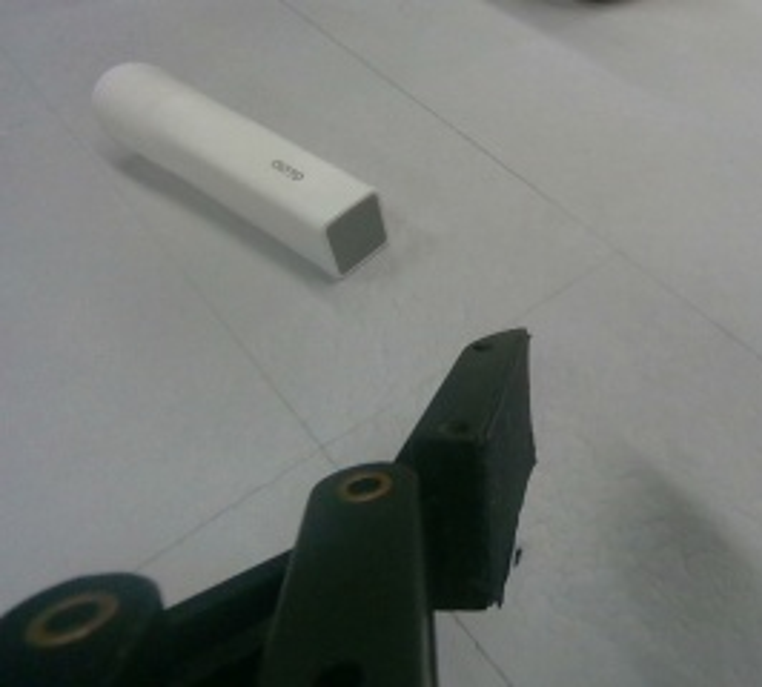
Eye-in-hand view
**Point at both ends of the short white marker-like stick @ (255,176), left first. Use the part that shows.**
(97,82) and (380,249)

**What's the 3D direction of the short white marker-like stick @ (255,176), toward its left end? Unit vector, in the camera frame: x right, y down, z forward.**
x=-0.72, y=-0.49, z=0.50

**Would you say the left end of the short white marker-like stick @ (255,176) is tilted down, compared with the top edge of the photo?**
No.

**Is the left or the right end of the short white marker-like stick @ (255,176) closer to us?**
Right.

